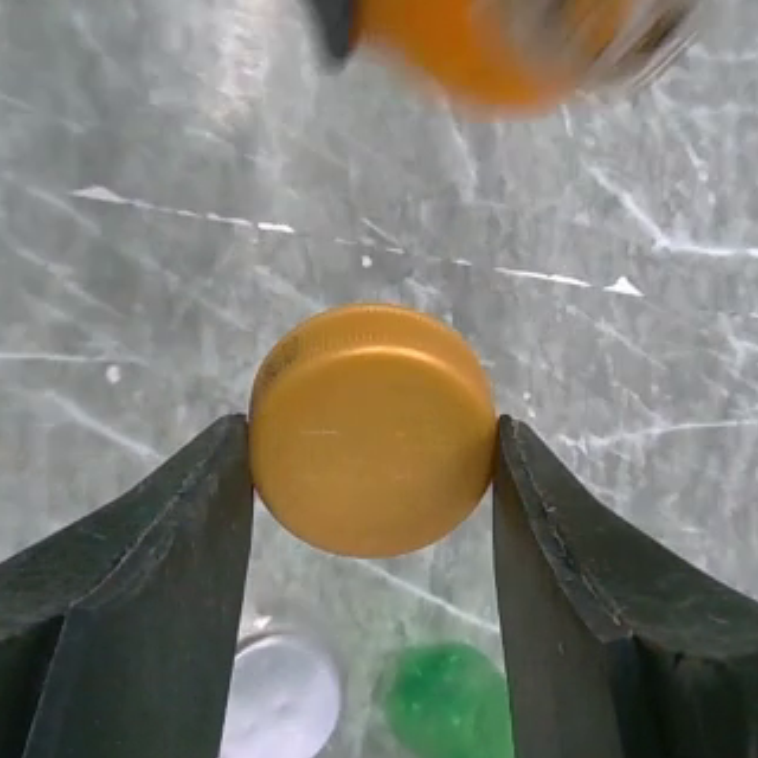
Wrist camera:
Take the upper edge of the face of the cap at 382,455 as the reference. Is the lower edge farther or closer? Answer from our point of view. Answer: farther
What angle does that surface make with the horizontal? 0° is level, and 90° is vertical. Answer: 34°
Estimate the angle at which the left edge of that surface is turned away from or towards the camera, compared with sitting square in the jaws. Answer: towards by 5°
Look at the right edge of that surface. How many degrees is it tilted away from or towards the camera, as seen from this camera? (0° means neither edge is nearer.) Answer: away by 4°
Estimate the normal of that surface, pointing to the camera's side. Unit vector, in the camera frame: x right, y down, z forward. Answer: (0.05, 0.55, -0.83)
